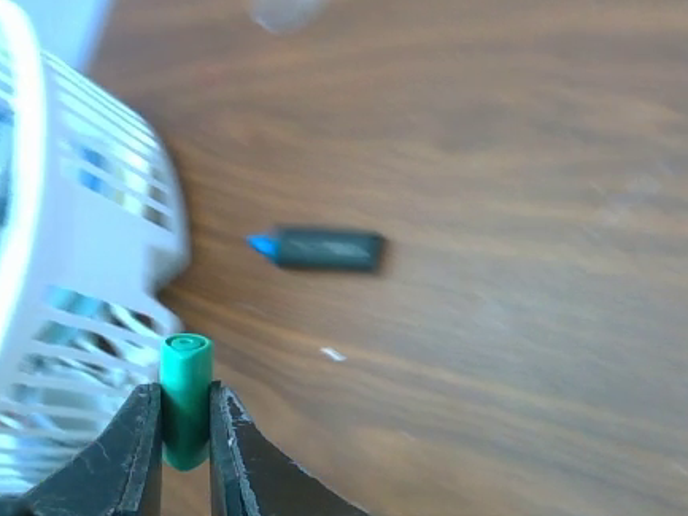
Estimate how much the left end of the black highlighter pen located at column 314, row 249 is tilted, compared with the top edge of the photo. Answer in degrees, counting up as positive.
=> 3
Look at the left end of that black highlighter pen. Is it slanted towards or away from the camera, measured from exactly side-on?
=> Away.
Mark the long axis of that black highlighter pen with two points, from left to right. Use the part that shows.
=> column 248, row 245 and column 383, row 253
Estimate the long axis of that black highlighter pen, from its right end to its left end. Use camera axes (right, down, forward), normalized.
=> x=-0.84, y=-0.07, z=0.54
